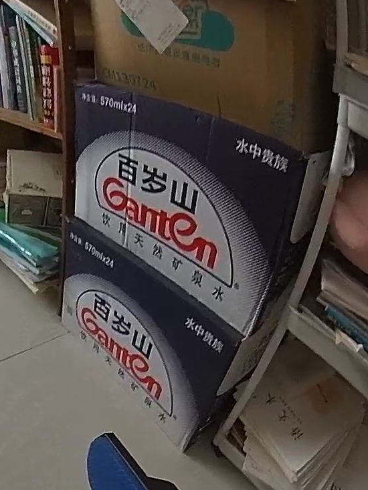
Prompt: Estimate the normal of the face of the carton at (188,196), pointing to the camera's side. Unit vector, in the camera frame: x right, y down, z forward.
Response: (-0.60, 0.25, -0.76)

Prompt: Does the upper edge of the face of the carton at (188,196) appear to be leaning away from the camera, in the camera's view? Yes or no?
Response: No.

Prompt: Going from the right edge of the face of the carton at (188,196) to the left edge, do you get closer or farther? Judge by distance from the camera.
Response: Farther.

